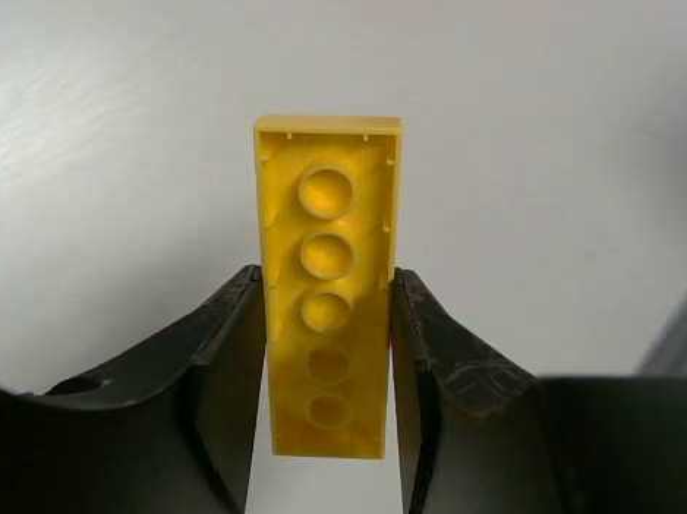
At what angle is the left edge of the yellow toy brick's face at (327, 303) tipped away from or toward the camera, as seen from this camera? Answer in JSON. {"direction": "toward", "degrees": 1}
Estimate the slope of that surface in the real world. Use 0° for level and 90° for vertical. 40 degrees.
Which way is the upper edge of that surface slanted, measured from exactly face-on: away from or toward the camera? Toward.
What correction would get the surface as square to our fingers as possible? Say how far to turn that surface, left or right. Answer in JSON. {"turn": "left", "degrees": 4}
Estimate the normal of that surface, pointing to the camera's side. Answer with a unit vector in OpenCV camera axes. (0.04, 0.47, -0.88)
